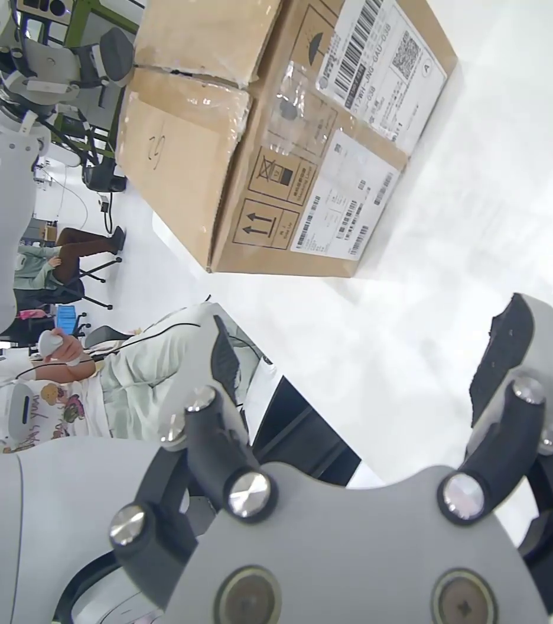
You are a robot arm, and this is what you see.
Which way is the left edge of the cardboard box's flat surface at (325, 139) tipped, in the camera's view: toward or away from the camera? Toward the camera.
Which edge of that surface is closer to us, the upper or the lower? The upper edge.
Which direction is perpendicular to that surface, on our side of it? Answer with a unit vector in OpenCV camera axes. [0.50, 0.58, -0.64]
